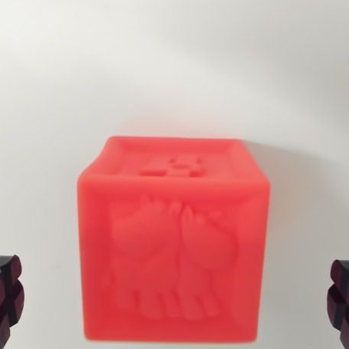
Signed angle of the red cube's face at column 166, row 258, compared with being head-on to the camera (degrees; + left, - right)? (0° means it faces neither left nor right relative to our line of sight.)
0
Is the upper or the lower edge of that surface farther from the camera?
The lower edge
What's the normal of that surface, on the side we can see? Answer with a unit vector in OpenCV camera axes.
x=0.02, y=0.28, z=-0.96
